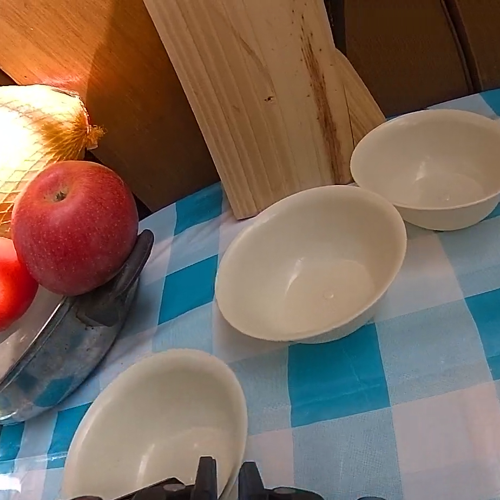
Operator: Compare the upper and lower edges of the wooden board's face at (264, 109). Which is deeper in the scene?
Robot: the lower edge
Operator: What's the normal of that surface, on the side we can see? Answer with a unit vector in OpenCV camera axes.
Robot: x=-0.01, y=0.66, z=-0.75
